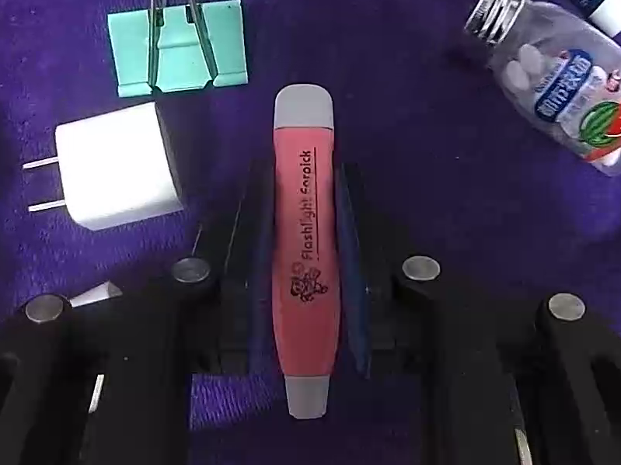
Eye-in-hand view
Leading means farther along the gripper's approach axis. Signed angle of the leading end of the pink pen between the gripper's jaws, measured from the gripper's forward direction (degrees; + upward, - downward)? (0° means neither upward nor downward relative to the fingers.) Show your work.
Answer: Ends: upper (301, 84); lower (307, 418)
Axis, lower to upper (right, down, forward): x=-0.02, y=-1.00, z=0.06
Fingers: x=-0.03, y=-0.60, z=0.80
Result: 50
